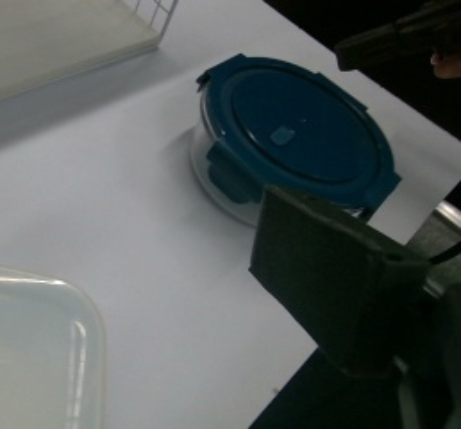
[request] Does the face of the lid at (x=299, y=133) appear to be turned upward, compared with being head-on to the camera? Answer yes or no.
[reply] Yes.
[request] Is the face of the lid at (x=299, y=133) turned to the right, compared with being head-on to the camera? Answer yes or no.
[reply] Yes.
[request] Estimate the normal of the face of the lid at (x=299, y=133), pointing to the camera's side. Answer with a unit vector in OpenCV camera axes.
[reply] [0.48, -0.50, -0.72]
